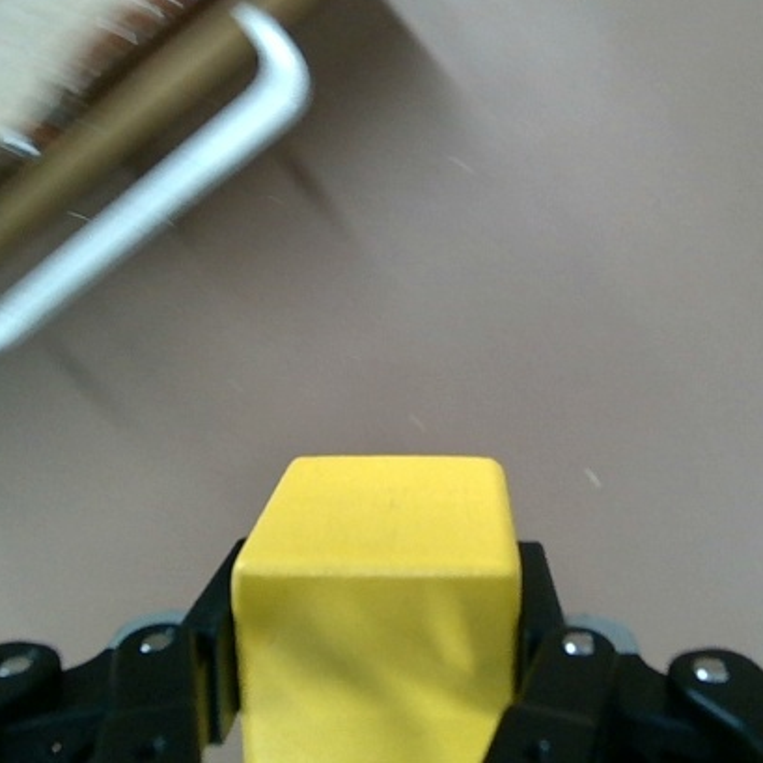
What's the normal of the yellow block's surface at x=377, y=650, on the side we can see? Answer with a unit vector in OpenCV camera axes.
(-0.10, 0.30, -0.95)
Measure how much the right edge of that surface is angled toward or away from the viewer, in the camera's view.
7° toward.
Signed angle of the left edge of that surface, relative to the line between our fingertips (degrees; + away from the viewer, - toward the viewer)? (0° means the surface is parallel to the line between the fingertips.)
2
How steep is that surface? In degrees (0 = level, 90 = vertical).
9°.
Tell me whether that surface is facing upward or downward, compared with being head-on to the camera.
Down.
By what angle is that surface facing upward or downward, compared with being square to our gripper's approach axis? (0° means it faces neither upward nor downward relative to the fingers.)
6° down.
